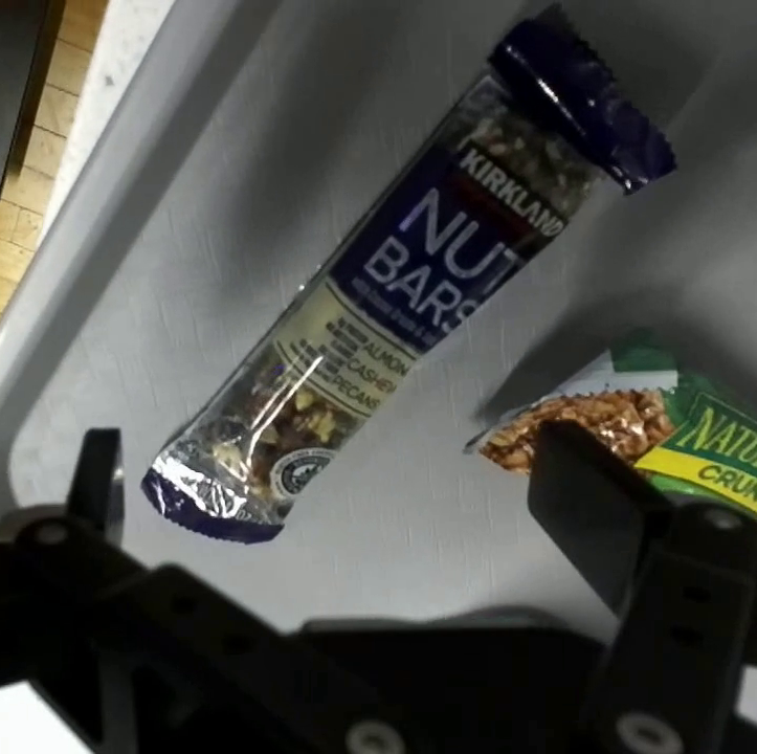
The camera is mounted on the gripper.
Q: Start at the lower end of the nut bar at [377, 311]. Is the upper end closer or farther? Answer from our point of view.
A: closer
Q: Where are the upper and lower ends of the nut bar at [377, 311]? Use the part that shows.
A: [607, 48] and [183, 533]
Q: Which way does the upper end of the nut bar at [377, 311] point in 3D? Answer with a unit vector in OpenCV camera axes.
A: x=0.64, y=-0.72, z=-0.28
